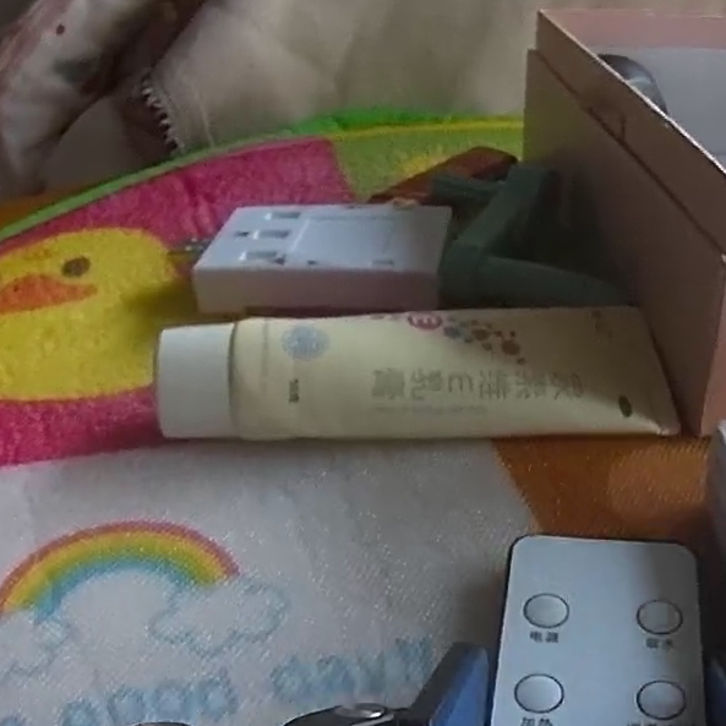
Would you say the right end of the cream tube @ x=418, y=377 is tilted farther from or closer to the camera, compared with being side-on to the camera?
Farther from the camera
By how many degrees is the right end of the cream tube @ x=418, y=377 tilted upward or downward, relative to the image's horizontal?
2 deg upward
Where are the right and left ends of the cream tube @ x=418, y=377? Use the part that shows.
x=678, y=369 and x=160, y=391
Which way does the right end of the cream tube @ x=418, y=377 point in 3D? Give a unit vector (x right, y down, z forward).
x=1.00, y=-0.04, z=0.08
